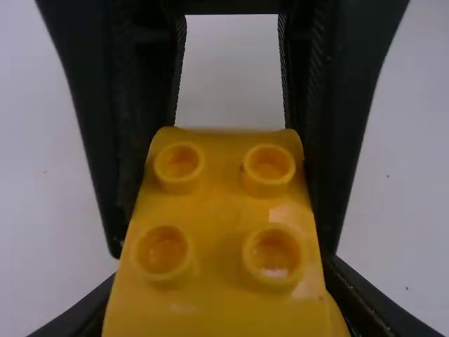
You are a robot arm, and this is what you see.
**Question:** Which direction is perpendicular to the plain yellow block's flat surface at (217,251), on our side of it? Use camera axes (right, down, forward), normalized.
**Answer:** x=-0.04, y=-0.52, z=-0.86

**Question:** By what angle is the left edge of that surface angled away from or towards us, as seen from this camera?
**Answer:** away by 4 degrees

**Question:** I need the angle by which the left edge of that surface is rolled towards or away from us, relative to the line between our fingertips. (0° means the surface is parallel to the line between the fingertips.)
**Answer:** away by 1 degree

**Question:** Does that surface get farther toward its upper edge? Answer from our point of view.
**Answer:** yes

